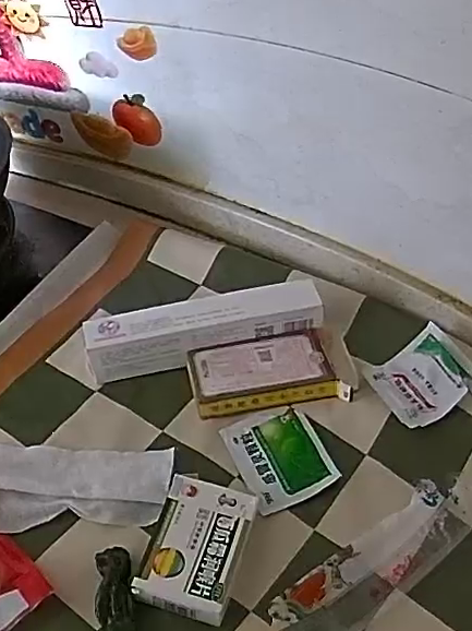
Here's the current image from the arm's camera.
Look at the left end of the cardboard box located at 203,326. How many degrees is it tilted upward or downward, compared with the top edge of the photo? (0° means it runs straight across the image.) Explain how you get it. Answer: Ends: left 86,359; right 320,296
Result: 15° down
